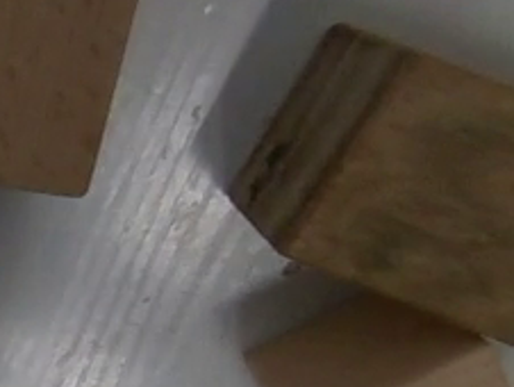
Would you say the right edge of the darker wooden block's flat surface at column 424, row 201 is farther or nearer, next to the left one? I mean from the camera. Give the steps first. Normal (right, down, forward): x=0.27, y=0.30, z=-0.91
Result: Farther
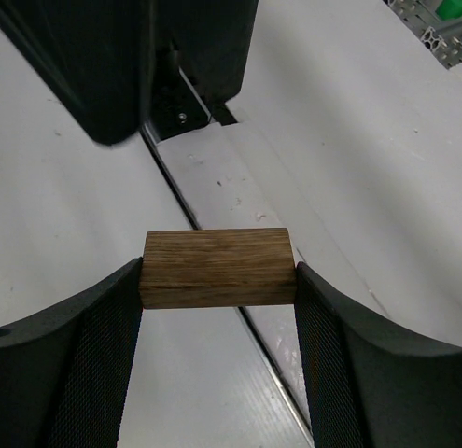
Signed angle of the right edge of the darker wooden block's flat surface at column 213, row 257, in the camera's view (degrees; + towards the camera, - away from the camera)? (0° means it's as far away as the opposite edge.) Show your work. Normal (right, down, forward): x=0.00, y=-0.69, z=-0.72
Result: 3
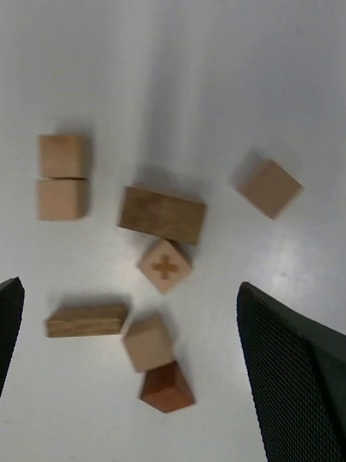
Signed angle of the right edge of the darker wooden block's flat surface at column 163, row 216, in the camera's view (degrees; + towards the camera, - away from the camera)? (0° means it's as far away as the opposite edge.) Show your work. Normal (right, down, forward): x=-0.05, y=0.13, z=-0.99
Result: 4
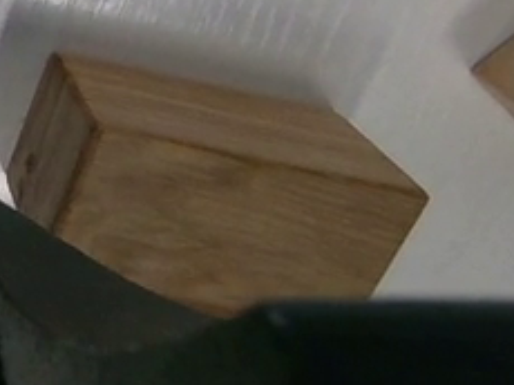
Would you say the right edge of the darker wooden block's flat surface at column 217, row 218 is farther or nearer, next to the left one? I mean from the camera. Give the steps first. Normal (right, down, forward): x=0.39, y=0.54, z=-0.75
Result: Farther
